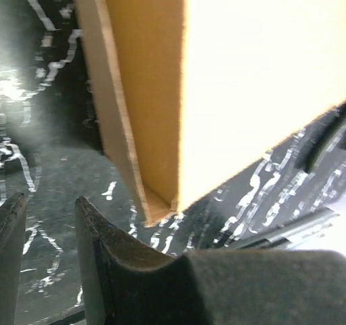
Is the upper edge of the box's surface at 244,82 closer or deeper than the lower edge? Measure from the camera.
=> Closer.
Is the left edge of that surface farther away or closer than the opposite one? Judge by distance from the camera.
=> Closer.
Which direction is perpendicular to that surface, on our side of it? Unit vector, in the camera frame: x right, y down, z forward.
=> [0.72, 0.44, -0.53]
